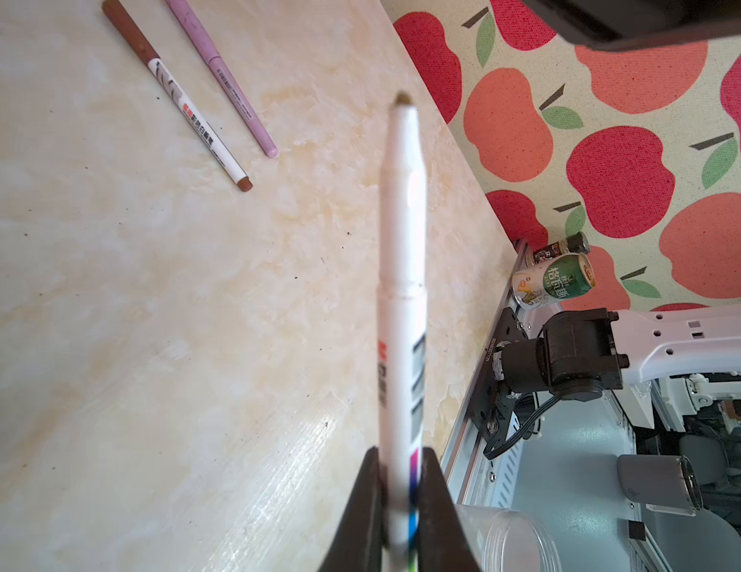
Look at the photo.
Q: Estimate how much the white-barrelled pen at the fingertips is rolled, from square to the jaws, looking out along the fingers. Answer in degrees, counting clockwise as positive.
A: 0
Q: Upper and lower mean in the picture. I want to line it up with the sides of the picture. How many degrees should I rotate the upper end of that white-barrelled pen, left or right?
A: 0 deg
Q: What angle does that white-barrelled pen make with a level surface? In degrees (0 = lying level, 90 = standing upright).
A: 29 deg
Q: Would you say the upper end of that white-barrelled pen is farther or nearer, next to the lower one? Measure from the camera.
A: nearer
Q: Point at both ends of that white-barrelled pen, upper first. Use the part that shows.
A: (403, 92) and (400, 571)
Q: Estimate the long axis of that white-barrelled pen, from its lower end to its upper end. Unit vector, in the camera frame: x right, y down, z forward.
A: x=-0.03, y=-0.95, z=-0.33
